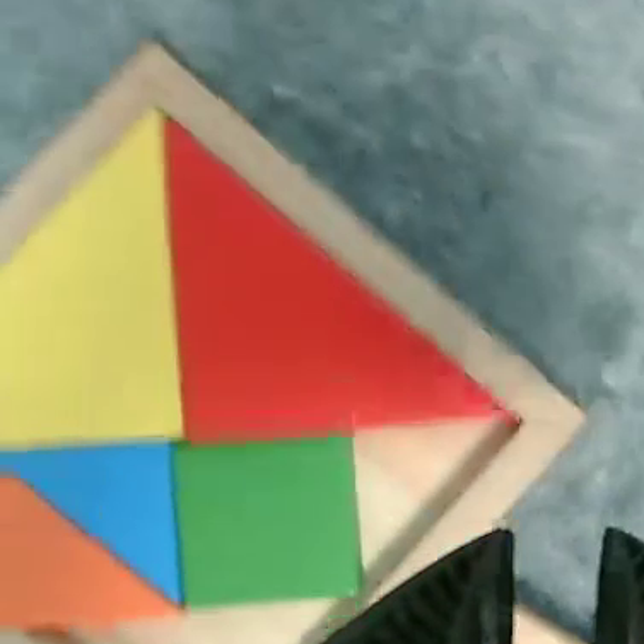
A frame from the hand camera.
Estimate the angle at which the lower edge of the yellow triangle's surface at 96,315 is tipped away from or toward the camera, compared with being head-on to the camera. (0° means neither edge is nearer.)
Toward the camera by 7 deg
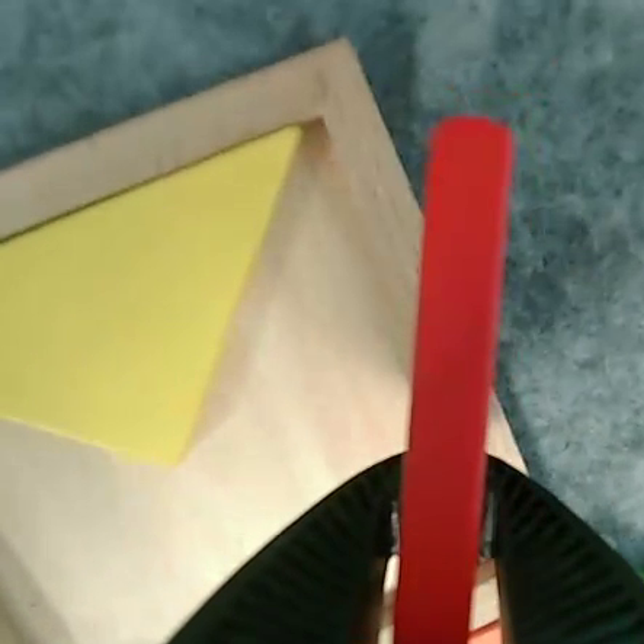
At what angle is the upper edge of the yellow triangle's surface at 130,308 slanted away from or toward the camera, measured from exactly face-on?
Toward the camera by 8 deg
